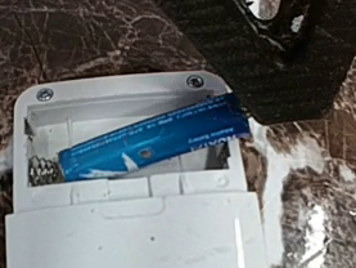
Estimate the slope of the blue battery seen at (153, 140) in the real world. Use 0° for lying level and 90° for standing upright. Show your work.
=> Ends: right (245, 113); left (62, 172)
Axis, left to right (right, down, forward): x=0.95, y=-0.30, z=-0.01
Up: x=0.09, y=-0.48, z=-0.87
Result: 14°
